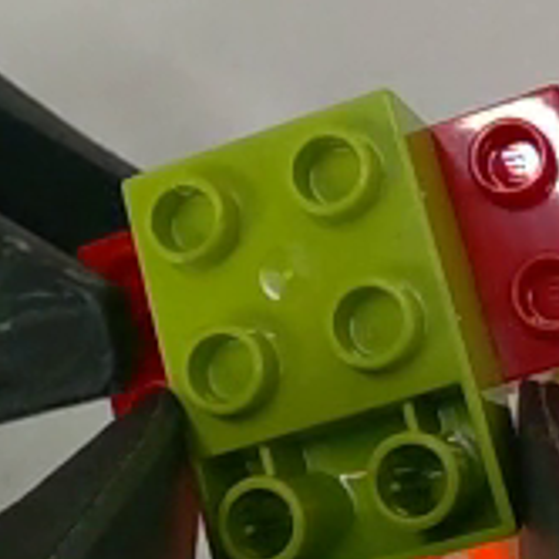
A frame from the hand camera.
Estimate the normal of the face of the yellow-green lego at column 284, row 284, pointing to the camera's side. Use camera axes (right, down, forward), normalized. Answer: x=-0.29, y=-0.18, z=-0.94
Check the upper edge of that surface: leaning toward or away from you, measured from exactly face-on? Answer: away
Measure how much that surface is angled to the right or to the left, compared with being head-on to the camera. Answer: left by 17 deg
